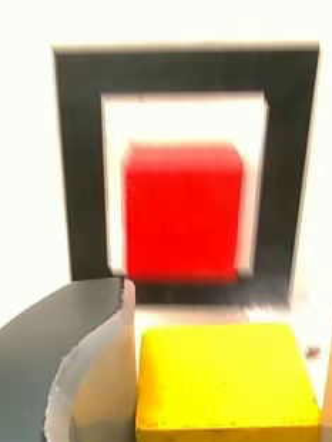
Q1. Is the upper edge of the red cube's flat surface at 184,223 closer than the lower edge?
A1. yes

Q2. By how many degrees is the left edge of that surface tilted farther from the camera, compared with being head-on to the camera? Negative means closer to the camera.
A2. 0

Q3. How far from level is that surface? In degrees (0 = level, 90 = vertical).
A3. 0 degrees

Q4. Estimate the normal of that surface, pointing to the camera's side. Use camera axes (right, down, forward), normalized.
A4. [-0.03, 0.30, -0.95]

